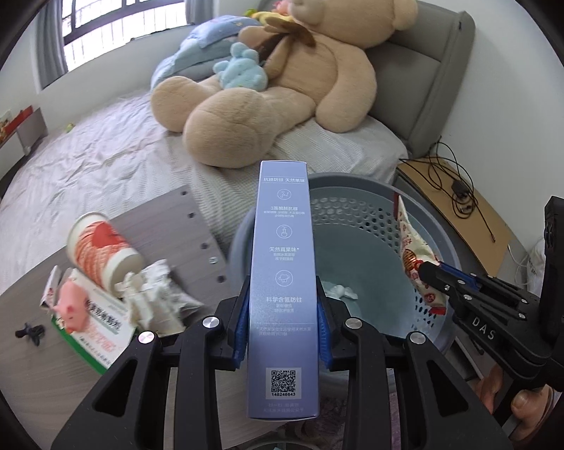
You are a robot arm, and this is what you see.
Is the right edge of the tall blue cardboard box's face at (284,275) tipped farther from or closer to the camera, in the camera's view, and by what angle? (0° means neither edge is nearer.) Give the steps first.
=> Normal (right, down, forward): (0.03, -0.52, -0.85)
Result: 3 degrees farther.
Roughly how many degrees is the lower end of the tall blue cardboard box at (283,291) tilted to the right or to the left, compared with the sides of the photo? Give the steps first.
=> Ends: lower (282,420); upper (284,160)
Result: 0 degrees.
